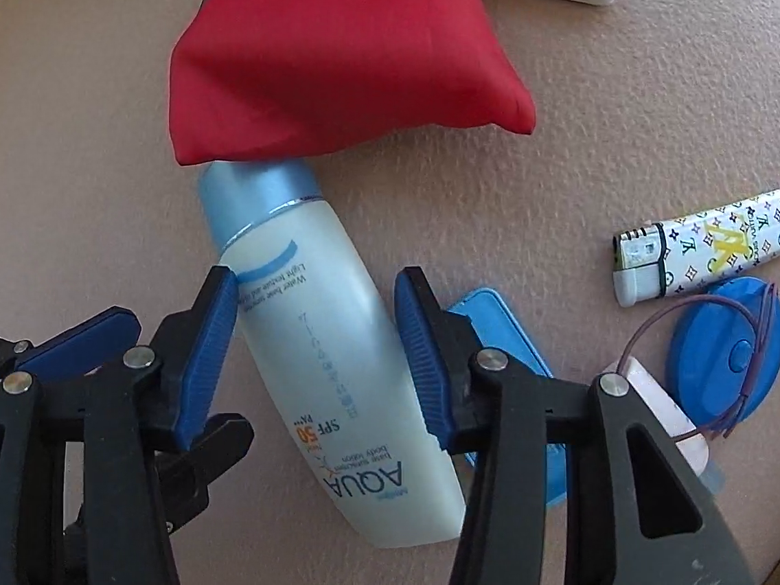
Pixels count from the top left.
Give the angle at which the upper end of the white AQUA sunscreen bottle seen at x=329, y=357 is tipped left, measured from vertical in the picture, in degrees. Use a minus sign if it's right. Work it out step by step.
Ends: upper x=239, y=152; lower x=428, y=551
Result: 25
